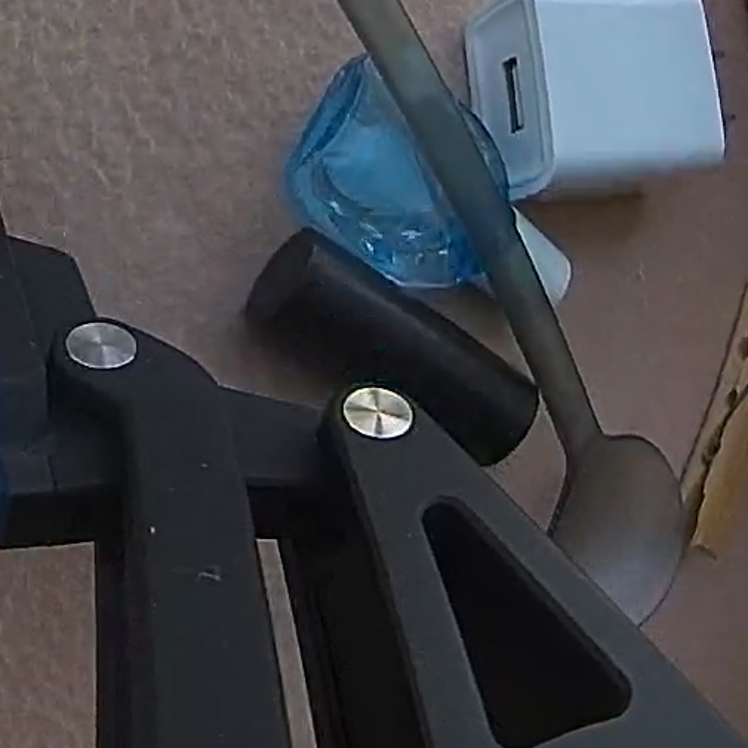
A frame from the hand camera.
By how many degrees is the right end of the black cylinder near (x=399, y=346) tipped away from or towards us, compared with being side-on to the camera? Away from us by 24 deg
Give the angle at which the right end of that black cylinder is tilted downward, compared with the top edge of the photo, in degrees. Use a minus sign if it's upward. 32
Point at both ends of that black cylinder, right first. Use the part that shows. (x=531, y=427) and (x=266, y=263)
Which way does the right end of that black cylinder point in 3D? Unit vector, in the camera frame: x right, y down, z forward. (0.78, 0.49, 0.39)
